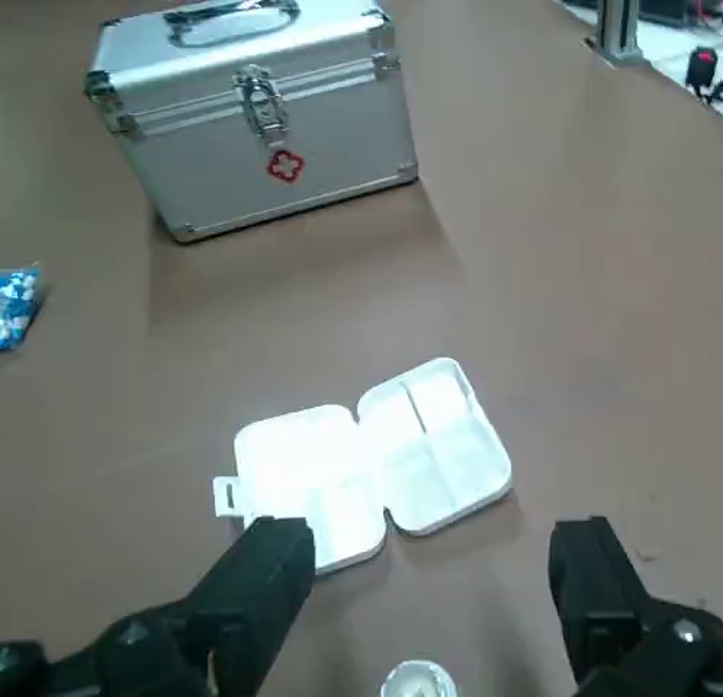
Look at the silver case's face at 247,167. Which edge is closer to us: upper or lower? The upper edge
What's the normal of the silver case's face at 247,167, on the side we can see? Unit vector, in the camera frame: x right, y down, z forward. (0.20, 0.68, -0.70)
